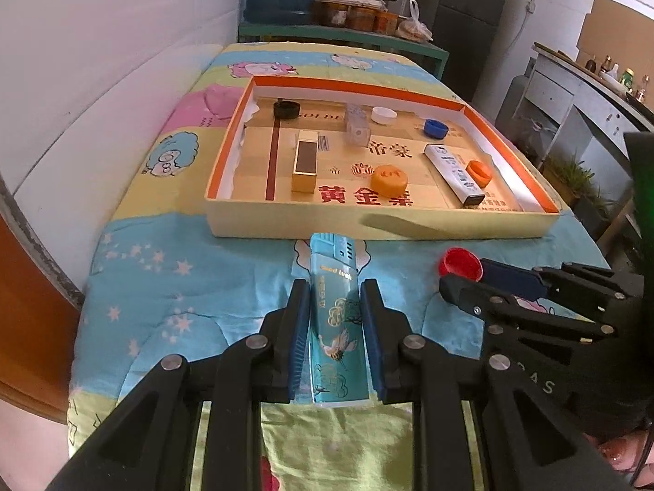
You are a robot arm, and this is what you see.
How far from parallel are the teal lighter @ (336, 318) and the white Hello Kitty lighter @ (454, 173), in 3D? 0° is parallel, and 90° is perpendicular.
13°
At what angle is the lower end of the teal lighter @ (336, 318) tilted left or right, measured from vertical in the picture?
right by 2°
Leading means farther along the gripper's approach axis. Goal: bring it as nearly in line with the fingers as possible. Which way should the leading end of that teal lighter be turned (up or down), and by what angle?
turn it down by 35°
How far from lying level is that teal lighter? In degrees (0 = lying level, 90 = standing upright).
6°
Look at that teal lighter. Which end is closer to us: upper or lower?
the lower end
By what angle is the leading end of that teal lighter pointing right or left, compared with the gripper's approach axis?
left by 2°
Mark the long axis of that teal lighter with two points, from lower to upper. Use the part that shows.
(339, 402) and (333, 232)
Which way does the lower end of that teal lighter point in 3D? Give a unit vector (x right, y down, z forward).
(0.01, 0.84, -0.54)
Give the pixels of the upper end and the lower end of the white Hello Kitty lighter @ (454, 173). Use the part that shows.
(430, 141) and (478, 205)
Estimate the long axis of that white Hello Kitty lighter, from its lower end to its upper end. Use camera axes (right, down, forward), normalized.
(-0.24, -0.81, 0.53)
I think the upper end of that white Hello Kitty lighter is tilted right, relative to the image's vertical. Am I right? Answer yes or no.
no
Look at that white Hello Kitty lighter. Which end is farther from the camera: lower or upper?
the upper end
